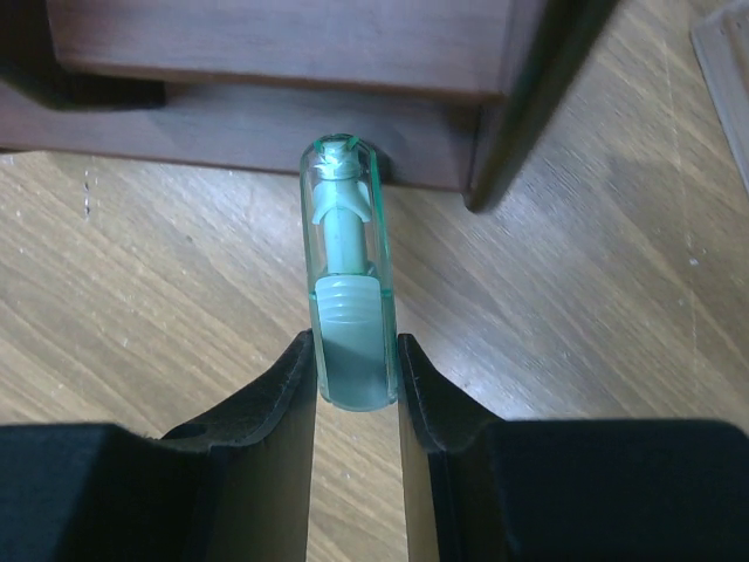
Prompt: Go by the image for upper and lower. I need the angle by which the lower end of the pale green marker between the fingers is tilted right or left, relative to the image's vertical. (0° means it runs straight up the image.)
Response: 5 degrees right

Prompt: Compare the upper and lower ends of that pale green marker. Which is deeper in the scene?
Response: the lower end

